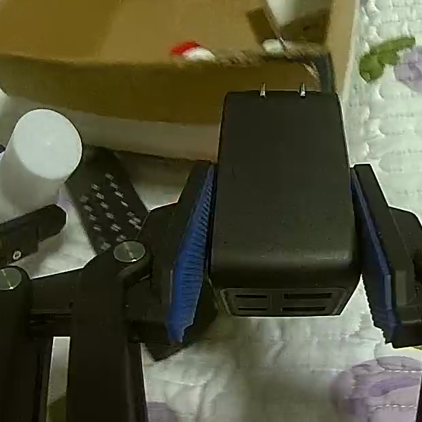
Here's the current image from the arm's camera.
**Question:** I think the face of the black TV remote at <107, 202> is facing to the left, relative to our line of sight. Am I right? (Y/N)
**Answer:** Y

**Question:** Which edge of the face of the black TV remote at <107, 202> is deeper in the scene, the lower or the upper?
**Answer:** upper

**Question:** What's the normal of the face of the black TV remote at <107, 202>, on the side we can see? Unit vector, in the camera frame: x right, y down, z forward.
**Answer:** [-0.35, -0.48, -0.81]

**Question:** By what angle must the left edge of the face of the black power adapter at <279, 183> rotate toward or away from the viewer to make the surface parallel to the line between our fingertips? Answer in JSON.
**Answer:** {"turn": "away", "degrees": 3}

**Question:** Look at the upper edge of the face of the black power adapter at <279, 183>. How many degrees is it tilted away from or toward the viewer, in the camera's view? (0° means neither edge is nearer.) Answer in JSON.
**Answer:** {"direction": "away", "degrees": 34}

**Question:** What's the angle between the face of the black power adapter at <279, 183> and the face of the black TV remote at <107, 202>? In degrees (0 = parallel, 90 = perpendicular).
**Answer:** 16 deg

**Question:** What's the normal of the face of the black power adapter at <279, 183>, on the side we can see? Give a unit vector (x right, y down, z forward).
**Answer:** [-0.08, -0.50, -0.86]

